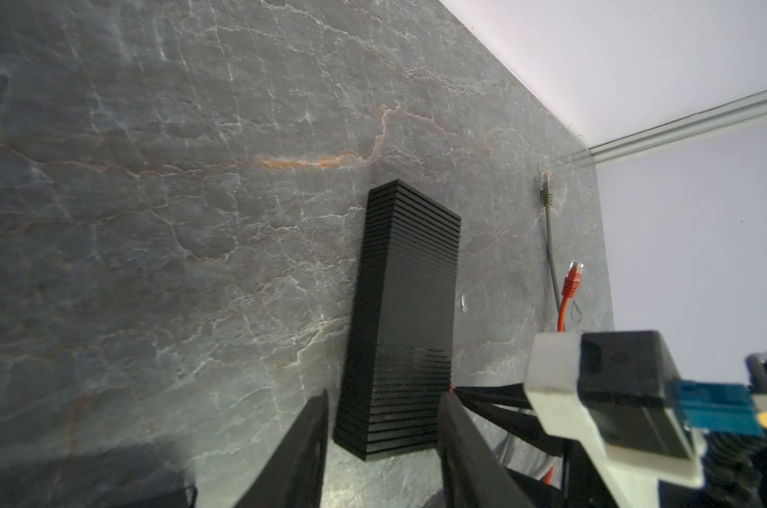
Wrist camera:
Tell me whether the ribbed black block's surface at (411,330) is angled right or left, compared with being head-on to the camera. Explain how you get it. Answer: Normal (right, down, forward): (0.63, -0.12, -0.77)
Result: Right.
